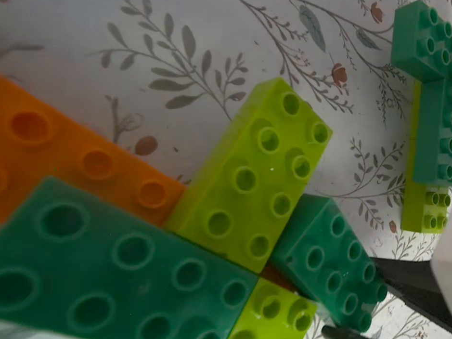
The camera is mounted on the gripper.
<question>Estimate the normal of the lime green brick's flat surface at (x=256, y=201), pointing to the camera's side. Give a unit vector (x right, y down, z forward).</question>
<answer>[0.32, -0.08, -0.94]</answer>
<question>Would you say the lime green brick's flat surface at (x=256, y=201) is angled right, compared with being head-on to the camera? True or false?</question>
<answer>True</answer>
